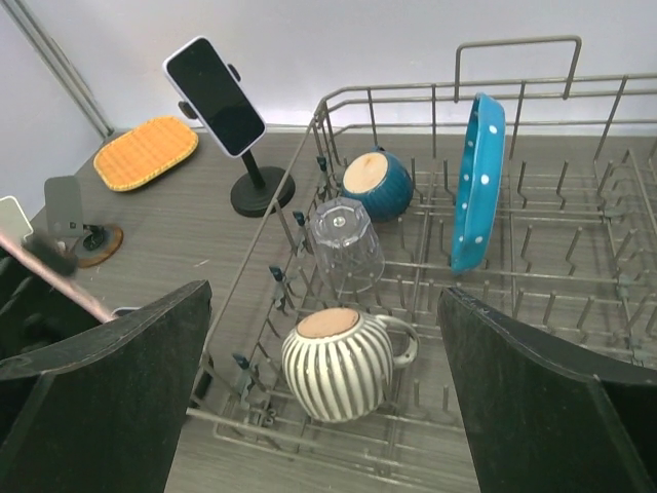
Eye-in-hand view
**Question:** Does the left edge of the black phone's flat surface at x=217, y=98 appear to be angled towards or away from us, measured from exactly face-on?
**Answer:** towards

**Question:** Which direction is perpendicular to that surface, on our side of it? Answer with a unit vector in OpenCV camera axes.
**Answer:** (0.61, 0.26, -0.75)

